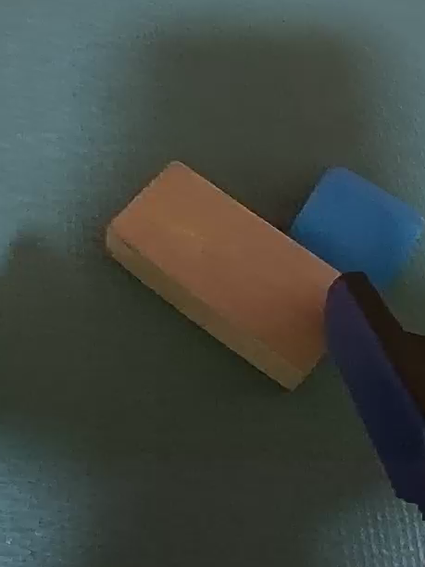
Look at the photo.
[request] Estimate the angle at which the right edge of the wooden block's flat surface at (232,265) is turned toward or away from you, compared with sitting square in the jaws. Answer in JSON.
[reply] {"direction": "none", "degrees": 0}
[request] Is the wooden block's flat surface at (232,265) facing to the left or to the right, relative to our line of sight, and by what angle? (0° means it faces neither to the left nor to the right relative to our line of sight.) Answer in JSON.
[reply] {"direction": "right", "degrees": 8}
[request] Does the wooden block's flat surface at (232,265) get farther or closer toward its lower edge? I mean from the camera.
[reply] Closer.
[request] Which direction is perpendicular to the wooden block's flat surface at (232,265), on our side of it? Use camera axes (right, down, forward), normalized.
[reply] (0.10, -0.39, -0.92)
